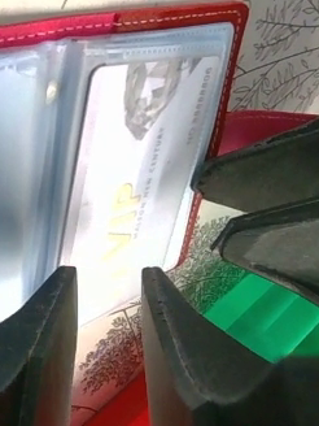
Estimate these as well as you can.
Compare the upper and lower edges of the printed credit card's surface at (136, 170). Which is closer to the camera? the upper edge
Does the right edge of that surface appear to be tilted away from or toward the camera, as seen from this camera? away from the camera
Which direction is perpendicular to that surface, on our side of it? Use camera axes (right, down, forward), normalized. (0.73, 0.47, -0.50)
